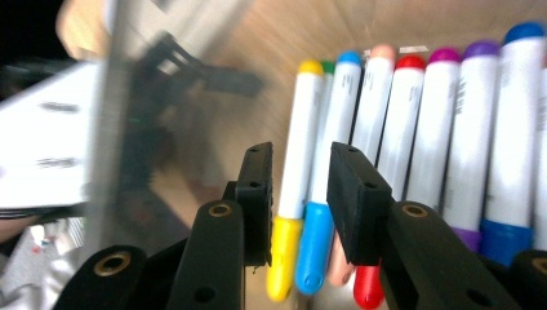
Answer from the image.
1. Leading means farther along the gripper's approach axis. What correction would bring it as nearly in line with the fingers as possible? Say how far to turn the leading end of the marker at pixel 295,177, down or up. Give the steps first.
Ends: upper 314,61; lower 275,300
Axis, lower to upper (right, down, forward): (0.16, -0.99, 0.04)
Fingers: (-0.01, -0.31, 0.95)
Result: Turn it down by 70°.
